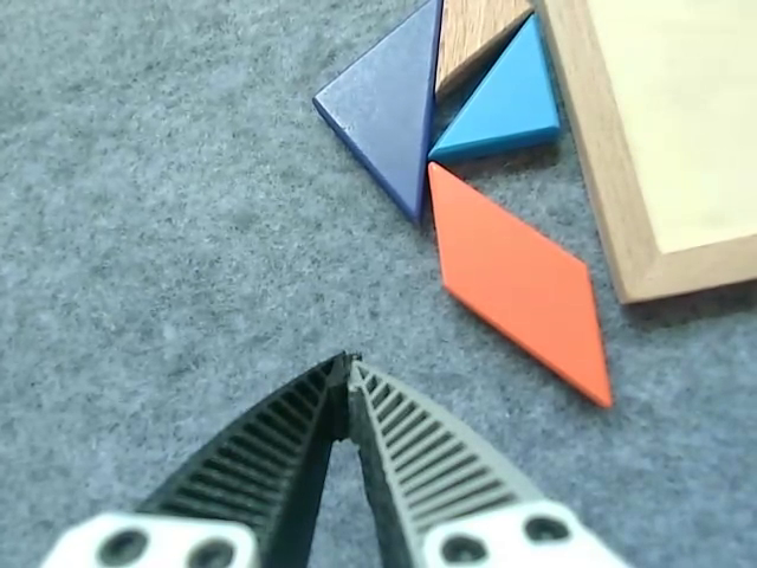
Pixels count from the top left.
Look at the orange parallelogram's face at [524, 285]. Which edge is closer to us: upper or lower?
lower
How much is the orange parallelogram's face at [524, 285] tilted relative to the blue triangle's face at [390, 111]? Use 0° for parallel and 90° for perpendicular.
1°
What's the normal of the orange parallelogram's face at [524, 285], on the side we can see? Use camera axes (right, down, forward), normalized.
x=-0.21, y=-0.15, z=-0.97
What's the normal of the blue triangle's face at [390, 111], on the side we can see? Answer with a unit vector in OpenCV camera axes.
x=-0.20, y=-0.14, z=-0.97
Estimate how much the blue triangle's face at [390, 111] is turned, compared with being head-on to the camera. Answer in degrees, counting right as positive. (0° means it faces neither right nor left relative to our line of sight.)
-11
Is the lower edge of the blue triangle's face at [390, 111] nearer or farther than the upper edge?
nearer
